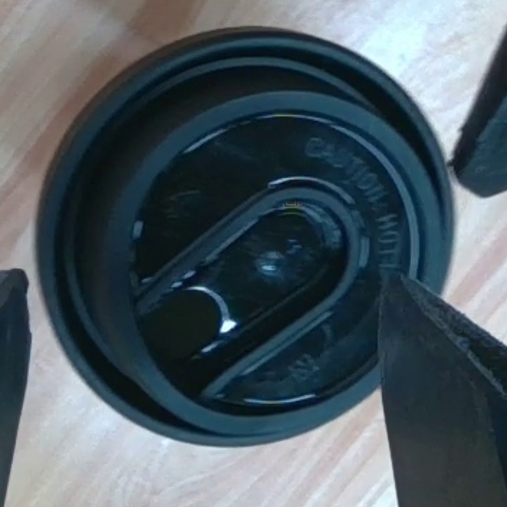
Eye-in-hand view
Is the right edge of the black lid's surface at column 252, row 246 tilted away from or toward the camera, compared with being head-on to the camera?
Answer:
Away
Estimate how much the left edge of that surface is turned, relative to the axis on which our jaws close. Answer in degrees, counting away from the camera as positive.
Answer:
-16
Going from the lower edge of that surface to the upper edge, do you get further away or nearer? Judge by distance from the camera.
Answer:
Nearer
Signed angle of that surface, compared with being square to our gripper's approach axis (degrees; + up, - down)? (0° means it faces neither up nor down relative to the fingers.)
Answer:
38
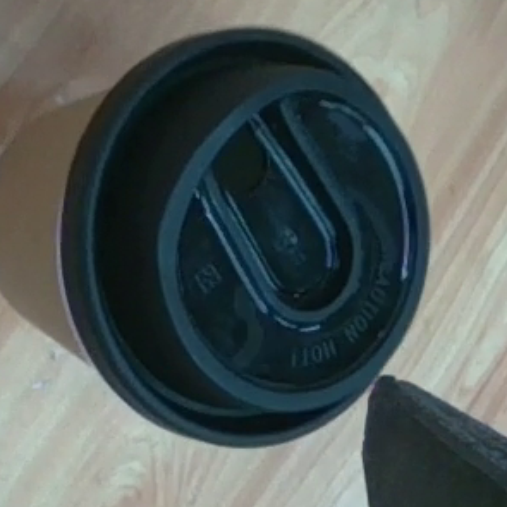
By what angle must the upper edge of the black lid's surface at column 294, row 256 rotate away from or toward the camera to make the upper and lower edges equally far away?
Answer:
Turn it away from the camera by 1°
